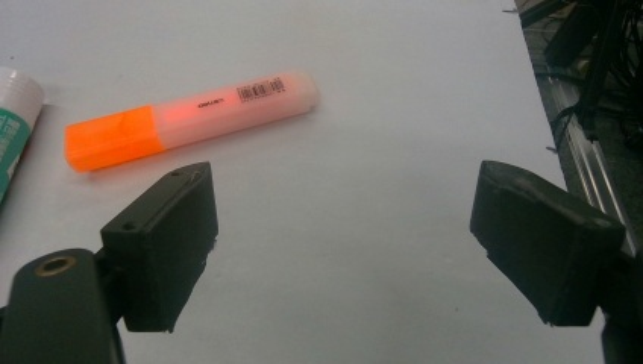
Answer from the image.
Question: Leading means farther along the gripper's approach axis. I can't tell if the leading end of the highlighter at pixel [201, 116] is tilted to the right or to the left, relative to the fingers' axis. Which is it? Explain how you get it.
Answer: Ends: right [316, 85]; left [63, 153]
Axis, left to right (right, down, forward): [0.93, -0.30, 0.20]
Fingers: [-0.01, -0.31, 0.95]
Result: right

